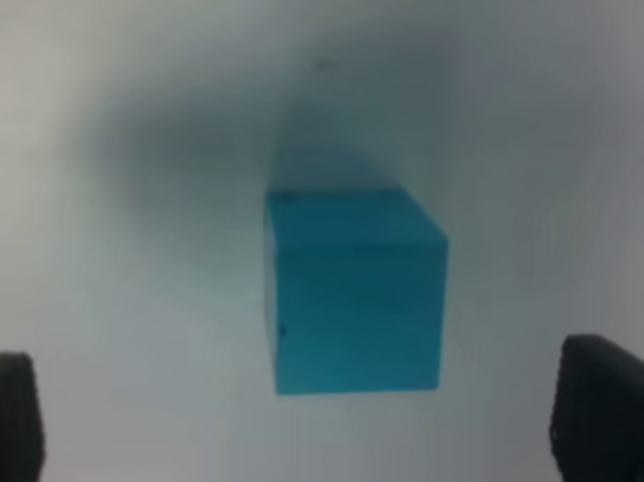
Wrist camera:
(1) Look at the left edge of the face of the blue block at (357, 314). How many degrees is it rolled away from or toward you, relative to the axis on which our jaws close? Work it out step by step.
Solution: Normal (right, down, forward): (0.13, 0.22, -0.97)
Line between the fingertips: (1.00, -0.01, 0.09)
Result: 3° toward me.
